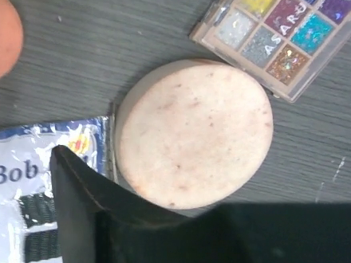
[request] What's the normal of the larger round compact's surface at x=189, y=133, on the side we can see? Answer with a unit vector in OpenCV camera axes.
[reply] (0.45, 0.36, -0.81)
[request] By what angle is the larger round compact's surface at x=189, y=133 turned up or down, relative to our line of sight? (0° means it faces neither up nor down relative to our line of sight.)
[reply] 25° down
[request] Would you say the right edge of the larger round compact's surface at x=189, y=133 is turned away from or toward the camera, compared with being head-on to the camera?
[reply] Away from the camera
